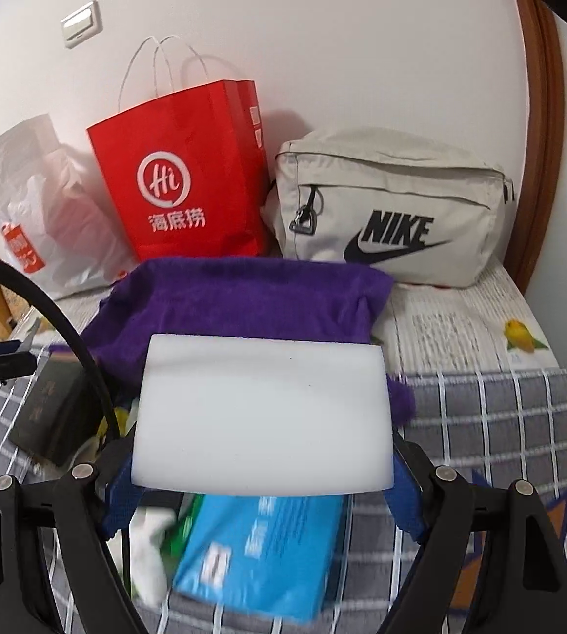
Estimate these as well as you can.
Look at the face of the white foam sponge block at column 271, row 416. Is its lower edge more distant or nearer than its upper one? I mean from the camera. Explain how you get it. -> Normal (right, down, forward): [0.00, -0.49, -0.87]
Result: nearer
